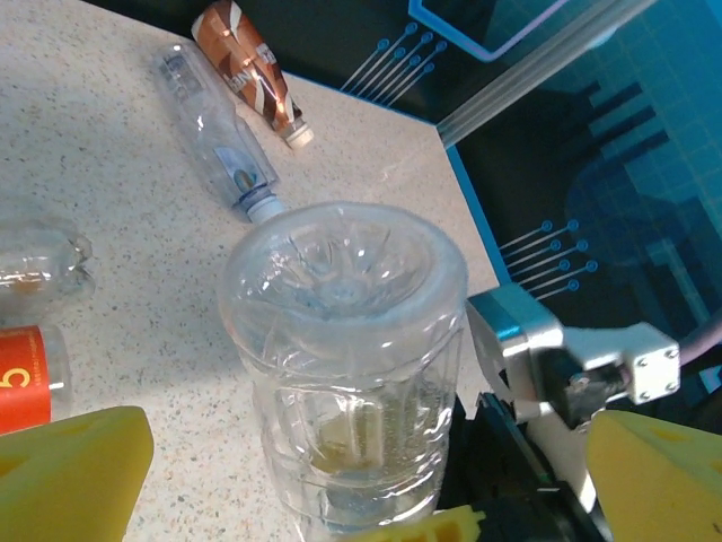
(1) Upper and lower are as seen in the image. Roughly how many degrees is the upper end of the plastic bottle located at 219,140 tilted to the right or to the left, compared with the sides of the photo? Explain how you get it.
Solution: Ends: upper 168,46; lower 264,221
Result: Left by 29 degrees.
